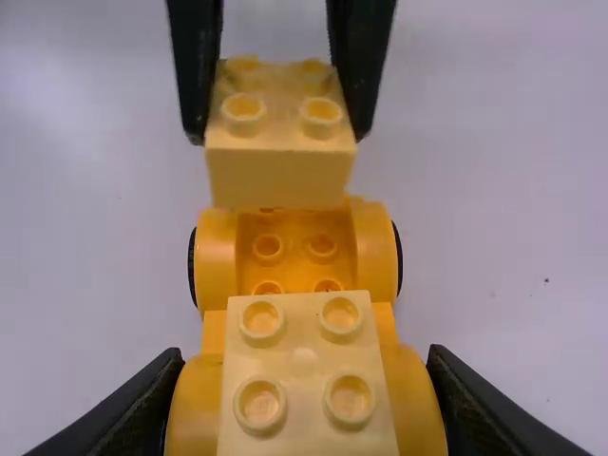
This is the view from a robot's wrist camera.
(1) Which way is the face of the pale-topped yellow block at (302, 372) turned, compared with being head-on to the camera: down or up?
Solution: up
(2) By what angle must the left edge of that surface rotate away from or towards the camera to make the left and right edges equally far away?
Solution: turn it towards the camera by 1 deg
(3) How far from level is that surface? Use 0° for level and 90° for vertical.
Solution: 2 deg
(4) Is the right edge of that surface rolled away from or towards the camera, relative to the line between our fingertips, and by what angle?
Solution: 0 deg
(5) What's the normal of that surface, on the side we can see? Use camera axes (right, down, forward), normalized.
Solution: [-0.01, -0.63, -0.77]
